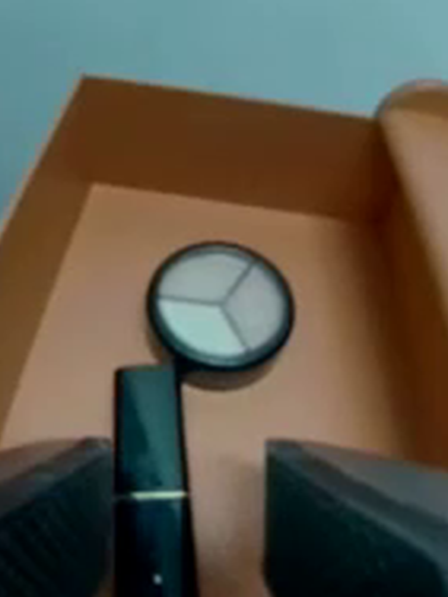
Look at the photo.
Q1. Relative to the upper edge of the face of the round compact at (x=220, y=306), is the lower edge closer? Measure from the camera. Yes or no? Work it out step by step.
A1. Normal (right, down, forward): (0.14, -0.54, -0.83)
Result: yes

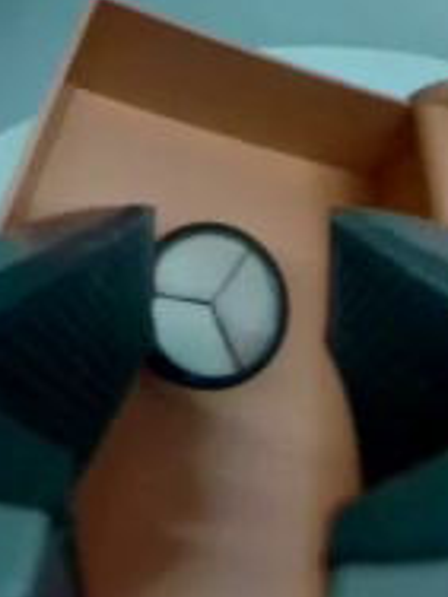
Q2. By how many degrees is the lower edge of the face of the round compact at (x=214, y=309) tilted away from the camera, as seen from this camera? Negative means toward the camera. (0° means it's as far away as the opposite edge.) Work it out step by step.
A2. Normal (right, down, forward): (0.35, -0.13, -0.93)
Result: -7

